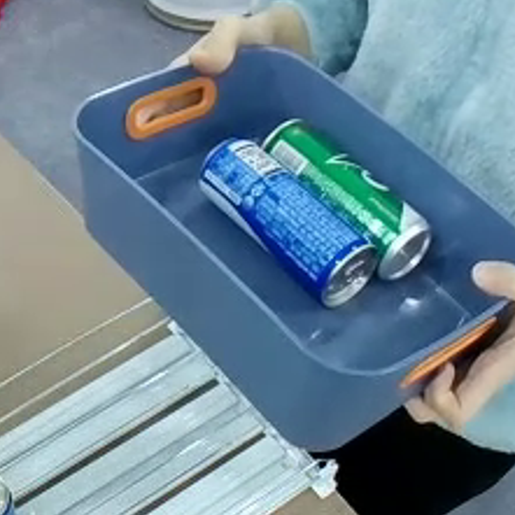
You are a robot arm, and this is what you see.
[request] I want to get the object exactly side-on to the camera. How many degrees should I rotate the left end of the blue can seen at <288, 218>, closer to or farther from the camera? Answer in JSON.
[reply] {"turn": "closer", "degrees": 28}
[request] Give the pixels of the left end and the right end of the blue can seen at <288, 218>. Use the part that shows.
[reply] <212, 150> and <361, 288>
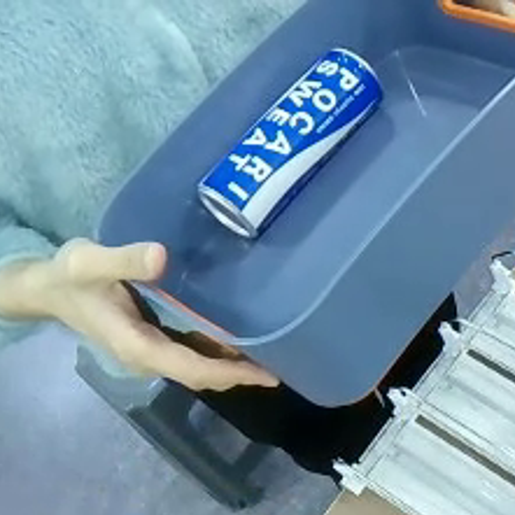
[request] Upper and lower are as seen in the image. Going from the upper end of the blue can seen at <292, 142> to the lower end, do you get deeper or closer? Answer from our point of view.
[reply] closer
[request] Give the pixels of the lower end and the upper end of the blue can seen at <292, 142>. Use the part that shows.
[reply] <218, 220> and <370, 67>
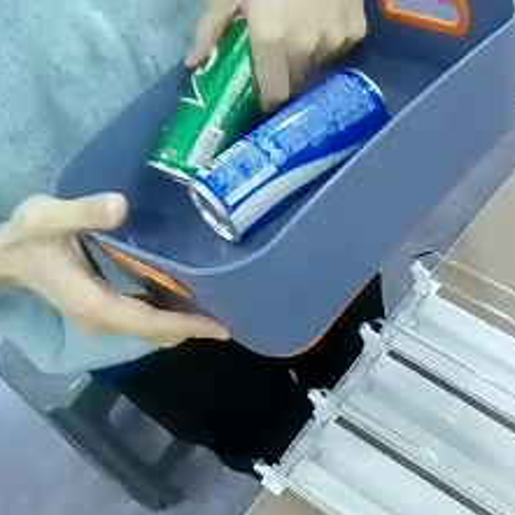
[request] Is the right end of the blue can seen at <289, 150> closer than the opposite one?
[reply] no
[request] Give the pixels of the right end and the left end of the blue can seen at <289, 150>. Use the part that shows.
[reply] <377, 86> and <204, 218>
